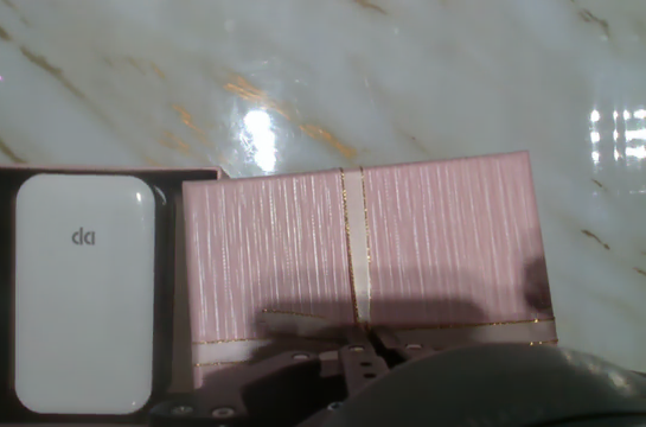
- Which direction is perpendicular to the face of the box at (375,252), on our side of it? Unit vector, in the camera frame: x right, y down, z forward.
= (0.03, -0.11, -0.99)
